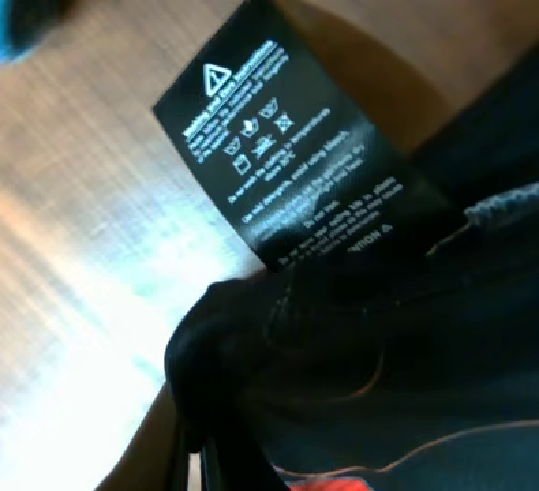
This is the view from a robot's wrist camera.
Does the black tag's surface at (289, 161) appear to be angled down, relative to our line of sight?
Yes.
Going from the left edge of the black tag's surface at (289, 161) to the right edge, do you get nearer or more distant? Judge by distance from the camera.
Nearer.
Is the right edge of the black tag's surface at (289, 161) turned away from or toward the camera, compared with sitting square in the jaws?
Toward the camera.
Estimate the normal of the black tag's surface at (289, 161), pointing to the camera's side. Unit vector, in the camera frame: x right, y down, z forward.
[-0.23, 0.39, -0.89]
